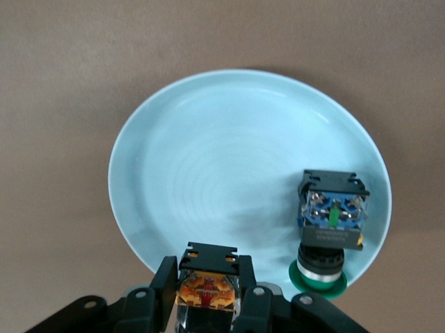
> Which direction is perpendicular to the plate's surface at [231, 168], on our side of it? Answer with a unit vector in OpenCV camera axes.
x=-0.19, y=0.42, z=-0.88
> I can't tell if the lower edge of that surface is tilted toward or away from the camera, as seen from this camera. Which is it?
Away
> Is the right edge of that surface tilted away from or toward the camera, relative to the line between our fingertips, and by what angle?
Toward by 11°
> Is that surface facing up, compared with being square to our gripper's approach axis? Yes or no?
No
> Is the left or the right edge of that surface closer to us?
Right
